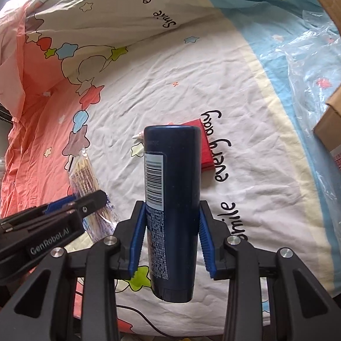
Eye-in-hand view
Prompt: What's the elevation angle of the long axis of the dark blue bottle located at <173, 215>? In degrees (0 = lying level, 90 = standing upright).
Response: 16 degrees.

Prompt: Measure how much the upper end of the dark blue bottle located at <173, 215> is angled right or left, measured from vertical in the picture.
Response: 0 degrees.

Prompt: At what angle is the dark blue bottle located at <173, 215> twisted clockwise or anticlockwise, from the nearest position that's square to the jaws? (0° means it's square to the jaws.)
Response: 0 degrees.

